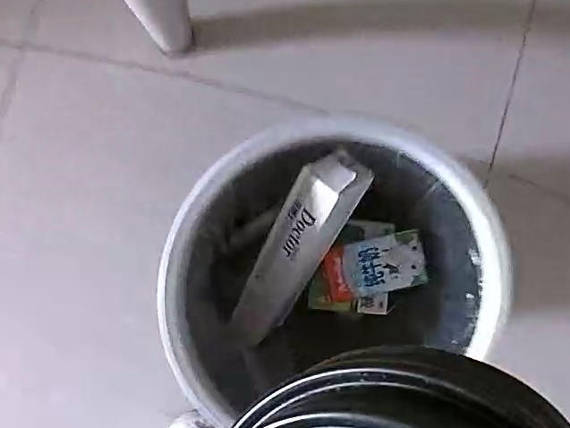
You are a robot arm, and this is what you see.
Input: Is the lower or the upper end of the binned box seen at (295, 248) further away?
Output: Lower
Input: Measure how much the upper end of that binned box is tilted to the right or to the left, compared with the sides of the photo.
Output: 29 degrees right
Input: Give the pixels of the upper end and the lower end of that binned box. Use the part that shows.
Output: (349, 154) and (243, 344)
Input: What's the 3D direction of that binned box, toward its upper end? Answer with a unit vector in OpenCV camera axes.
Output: x=0.35, y=-0.69, z=-0.63
